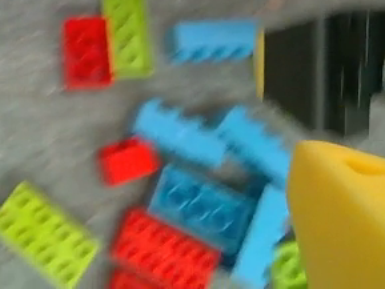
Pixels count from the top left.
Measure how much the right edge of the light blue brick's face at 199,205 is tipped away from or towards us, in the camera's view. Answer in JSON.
{"direction": "away", "degrees": 20}
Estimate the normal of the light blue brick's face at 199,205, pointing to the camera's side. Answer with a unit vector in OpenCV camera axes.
x=0.33, y=-0.05, z=-0.94
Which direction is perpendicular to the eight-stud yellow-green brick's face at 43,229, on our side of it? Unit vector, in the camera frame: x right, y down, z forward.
x=0.35, y=-0.07, z=-0.93
